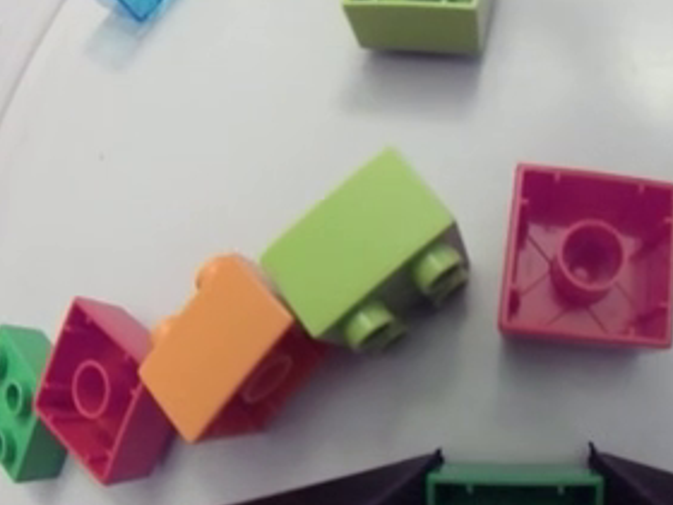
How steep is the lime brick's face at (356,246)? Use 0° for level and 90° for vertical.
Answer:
0°
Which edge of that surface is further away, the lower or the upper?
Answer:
The upper edge
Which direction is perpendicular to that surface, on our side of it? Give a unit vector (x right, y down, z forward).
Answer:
[-0.31, -0.24, -0.92]
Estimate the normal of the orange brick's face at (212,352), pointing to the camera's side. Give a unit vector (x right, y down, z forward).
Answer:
[-0.30, -0.24, -0.92]
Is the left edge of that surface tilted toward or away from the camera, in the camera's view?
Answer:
Away from the camera
